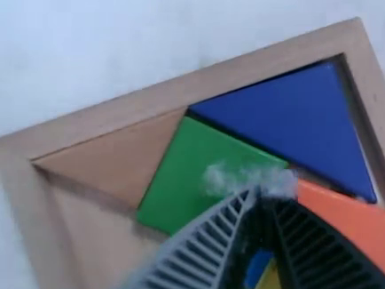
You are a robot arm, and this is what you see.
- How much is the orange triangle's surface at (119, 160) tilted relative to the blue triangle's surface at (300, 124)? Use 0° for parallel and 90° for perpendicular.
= 6°
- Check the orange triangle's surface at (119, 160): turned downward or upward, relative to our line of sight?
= down
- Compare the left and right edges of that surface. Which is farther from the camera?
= left
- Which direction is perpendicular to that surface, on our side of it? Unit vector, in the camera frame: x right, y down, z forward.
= x=-0.11, y=0.14, z=-0.98
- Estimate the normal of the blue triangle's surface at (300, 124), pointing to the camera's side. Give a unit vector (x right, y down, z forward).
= x=-0.13, y=0.03, z=-0.99
